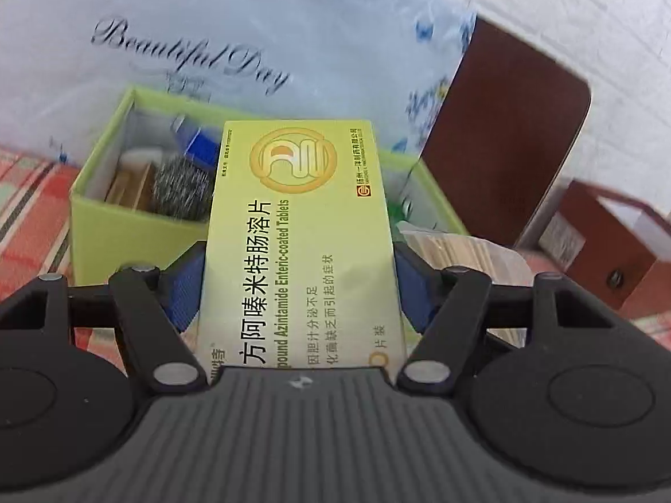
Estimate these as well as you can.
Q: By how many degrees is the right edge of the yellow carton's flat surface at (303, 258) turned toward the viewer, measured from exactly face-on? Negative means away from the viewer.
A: -3
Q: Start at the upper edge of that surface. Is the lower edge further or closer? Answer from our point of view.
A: Closer.
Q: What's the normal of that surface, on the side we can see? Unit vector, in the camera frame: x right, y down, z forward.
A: x=0.10, y=-0.53, z=-0.84
